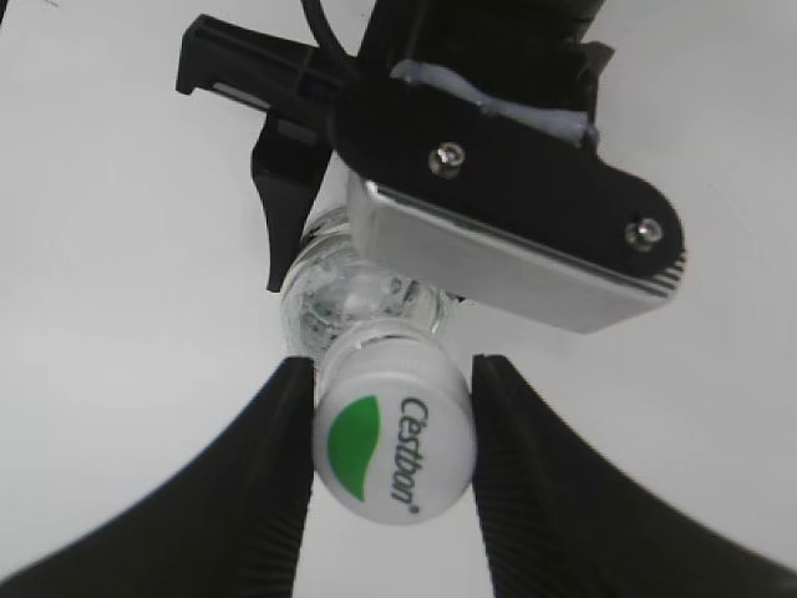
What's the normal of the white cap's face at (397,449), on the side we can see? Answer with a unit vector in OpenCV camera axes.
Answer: (-0.01, 0.22, -0.98)
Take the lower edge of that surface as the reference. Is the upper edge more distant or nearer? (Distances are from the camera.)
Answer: nearer
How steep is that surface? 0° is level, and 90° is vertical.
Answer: 7 degrees
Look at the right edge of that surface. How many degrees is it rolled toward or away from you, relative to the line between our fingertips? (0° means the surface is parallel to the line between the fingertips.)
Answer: toward by 2 degrees
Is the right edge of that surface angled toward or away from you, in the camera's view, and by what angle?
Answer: toward by 1 degree
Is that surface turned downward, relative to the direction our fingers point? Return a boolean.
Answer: false
